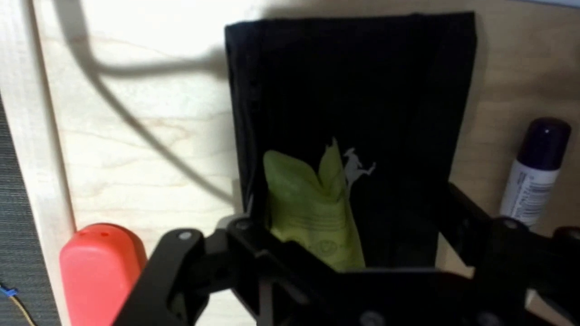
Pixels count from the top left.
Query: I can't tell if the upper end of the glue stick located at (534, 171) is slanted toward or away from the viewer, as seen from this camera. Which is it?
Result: Toward
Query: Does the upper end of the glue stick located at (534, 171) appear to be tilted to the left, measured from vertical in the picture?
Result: No
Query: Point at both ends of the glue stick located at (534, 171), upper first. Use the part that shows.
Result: (554, 118) and (515, 222)
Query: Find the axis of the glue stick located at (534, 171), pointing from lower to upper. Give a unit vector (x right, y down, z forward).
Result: (0.07, -0.93, -0.37)
